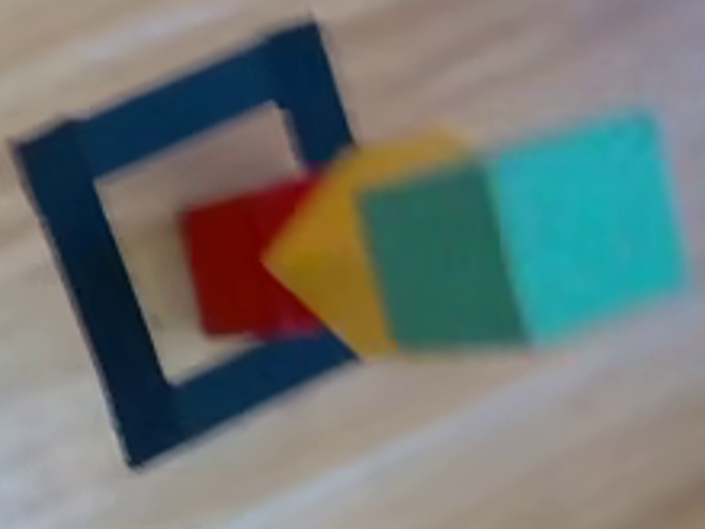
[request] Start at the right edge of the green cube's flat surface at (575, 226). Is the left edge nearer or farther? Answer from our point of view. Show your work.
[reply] Normal (right, down, forward): (0.53, -0.03, -0.85)
Result: nearer
